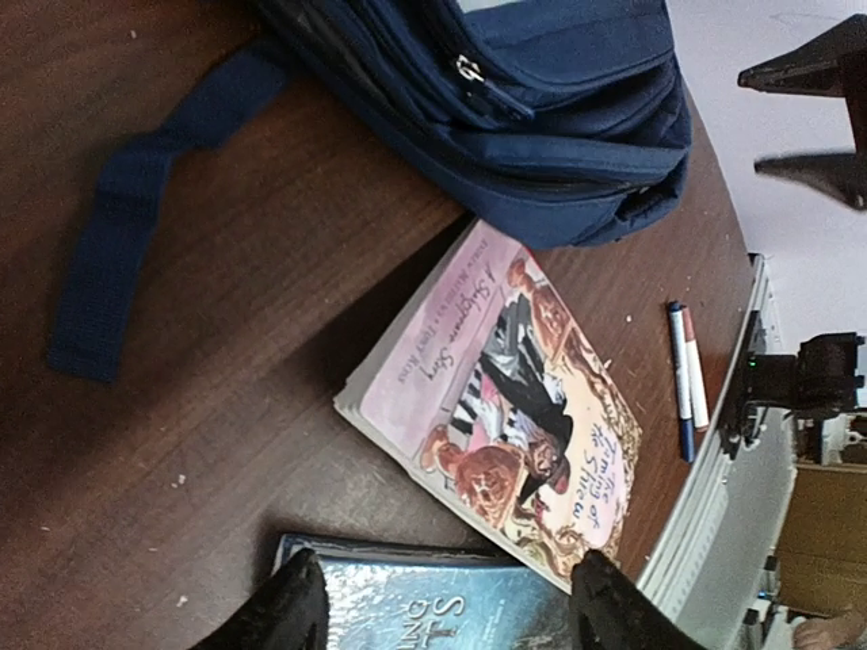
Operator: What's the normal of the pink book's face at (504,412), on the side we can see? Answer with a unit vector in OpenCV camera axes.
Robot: x=0.67, y=-0.23, z=-0.71
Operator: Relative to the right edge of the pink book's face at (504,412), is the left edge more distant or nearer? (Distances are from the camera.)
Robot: nearer
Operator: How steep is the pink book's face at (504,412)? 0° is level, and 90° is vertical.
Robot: 13°
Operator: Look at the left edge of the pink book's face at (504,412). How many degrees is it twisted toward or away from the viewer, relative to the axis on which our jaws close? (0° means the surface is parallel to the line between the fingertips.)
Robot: toward by 44°
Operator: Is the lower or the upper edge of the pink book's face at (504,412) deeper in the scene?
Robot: upper
